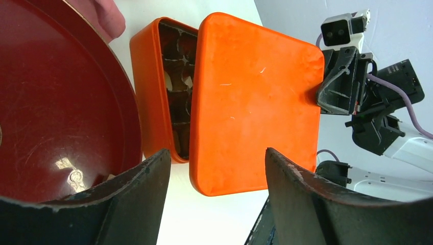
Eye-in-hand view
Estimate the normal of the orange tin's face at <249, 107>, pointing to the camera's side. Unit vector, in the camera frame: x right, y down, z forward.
(0.49, 0.04, -0.87)

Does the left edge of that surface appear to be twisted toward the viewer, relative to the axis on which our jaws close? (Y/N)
Y

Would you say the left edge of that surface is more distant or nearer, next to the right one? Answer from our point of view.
Nearer.

